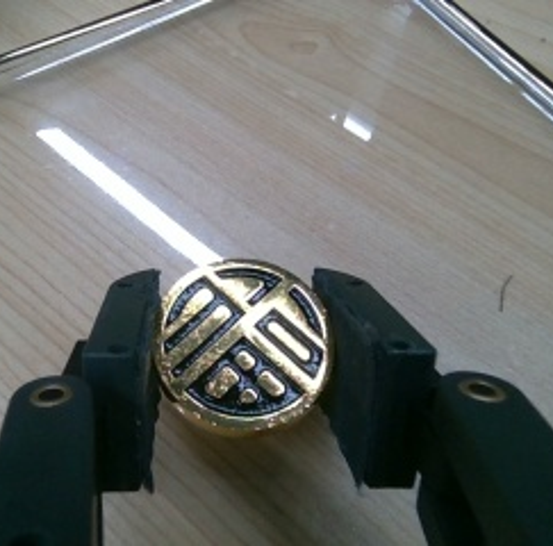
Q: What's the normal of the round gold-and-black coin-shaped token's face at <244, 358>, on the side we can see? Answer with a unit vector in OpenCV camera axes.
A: [0.06, -0.43, -0.90]
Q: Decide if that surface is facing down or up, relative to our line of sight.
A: up
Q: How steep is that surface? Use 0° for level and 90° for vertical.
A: 2°
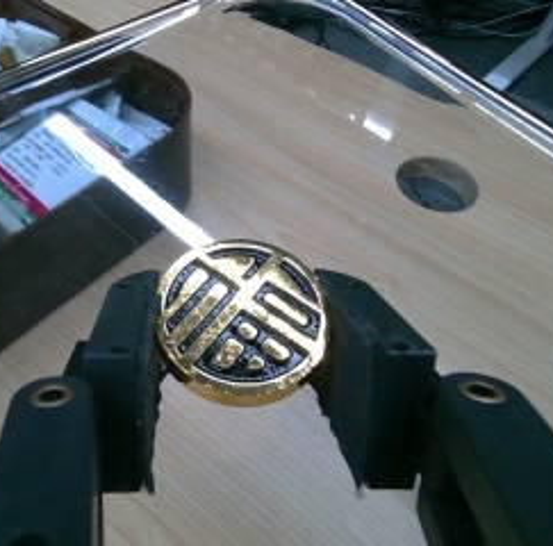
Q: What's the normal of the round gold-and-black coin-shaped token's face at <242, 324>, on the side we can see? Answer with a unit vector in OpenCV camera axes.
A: [0.06, -0.56, -0.83]
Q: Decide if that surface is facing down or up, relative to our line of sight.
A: up
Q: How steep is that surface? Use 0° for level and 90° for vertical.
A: 4°
